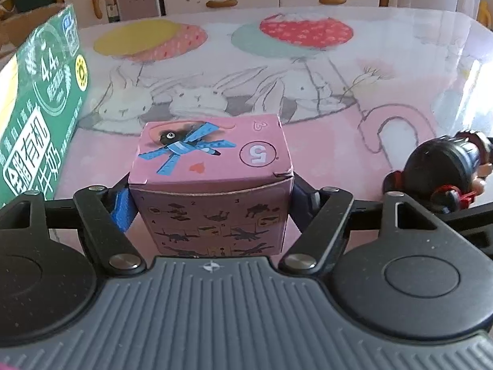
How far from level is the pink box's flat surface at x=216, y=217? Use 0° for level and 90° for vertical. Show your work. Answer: Normal (right, down, forward): x=0.05, y=0.70, z=-0.71
Up: x=-0.02, y=-0.63, z=-0.78
Result: 84°.
